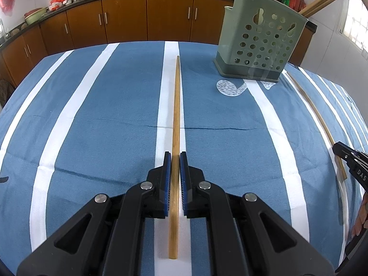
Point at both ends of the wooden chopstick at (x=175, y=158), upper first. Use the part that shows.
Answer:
(x=178, y=55) and (x=172, y=259)
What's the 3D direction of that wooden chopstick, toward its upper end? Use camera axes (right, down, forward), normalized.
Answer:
(-0.01, -0.85, 0.52)
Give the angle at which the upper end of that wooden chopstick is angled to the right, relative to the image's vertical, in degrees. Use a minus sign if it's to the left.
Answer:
1
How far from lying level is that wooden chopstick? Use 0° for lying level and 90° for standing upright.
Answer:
0 deg
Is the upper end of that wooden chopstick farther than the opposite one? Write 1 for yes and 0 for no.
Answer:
1
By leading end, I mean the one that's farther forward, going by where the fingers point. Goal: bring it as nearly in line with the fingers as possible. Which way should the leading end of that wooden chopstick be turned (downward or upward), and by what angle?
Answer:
turn it 36 deg down
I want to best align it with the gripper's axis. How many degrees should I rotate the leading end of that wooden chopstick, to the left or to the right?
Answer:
turn it 2 deg left
